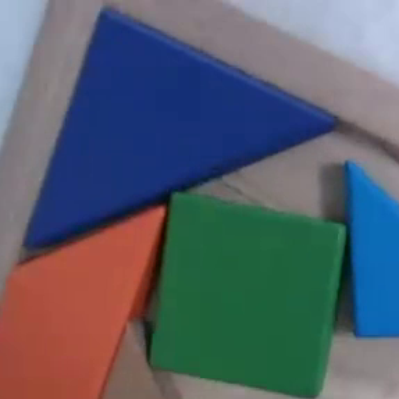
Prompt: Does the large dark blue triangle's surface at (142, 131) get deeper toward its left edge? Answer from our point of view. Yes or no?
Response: yes

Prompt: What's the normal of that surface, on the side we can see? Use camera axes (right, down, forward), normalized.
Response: x=-0.44, y=0.00, z=-0.90

